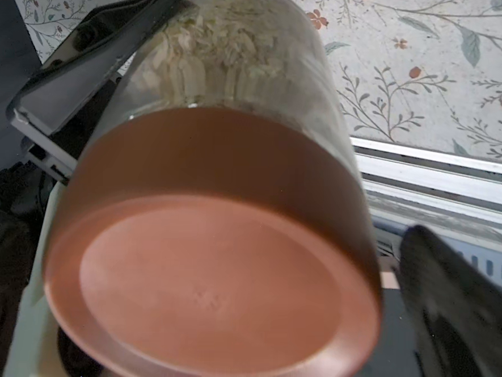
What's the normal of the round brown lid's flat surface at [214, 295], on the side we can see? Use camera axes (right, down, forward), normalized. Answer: x=-0.05, y=0.73, z=-0.69
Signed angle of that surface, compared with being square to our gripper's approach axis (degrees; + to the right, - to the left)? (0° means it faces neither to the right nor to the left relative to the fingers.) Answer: -6
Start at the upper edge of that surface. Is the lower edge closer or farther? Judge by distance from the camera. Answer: Farther.
